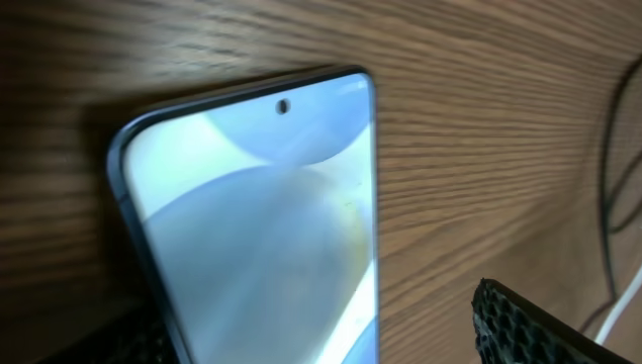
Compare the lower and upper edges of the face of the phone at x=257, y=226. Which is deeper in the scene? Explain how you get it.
Normal (right, down, forward): [0.59, 0.25, -0.77]
Result: Lower.

